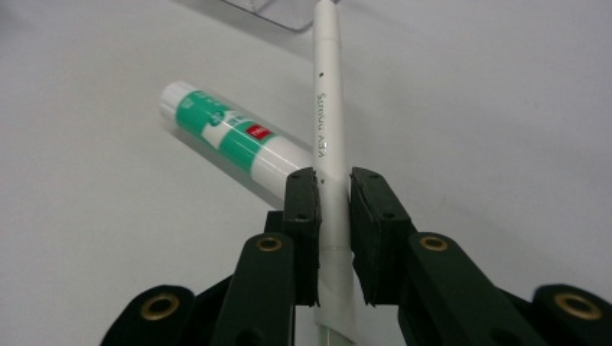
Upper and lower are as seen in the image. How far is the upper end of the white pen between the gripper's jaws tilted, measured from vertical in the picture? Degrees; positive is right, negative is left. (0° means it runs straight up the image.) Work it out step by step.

Ends: upper (324, 0); lower (339, 345)
Result: -2

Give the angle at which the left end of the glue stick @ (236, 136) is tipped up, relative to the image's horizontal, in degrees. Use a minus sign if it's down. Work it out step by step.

Ends: left (163, 91); right (301, 176)
Result: 32

